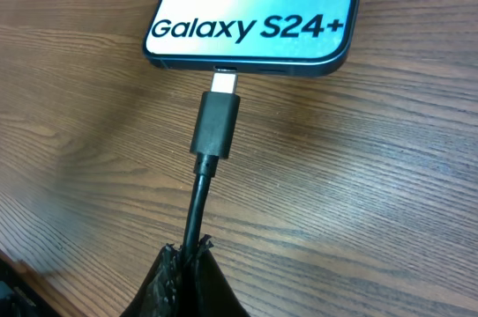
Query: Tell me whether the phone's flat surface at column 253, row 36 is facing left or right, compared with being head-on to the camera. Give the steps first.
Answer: Normal (right, down, forward): [-0.22, -0.30, -0.93]
Result: Left.
